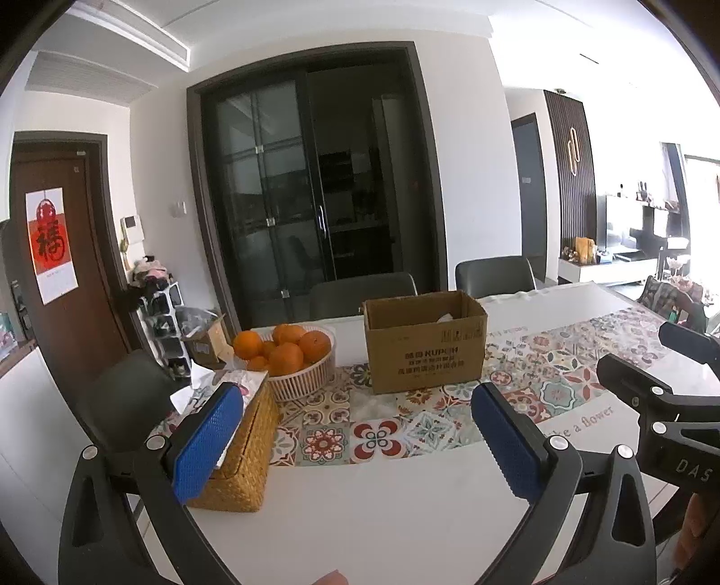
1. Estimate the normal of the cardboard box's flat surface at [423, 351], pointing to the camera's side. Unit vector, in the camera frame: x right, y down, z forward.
(-0.01, 0.34, -0.94)
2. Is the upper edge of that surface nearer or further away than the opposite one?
nearer
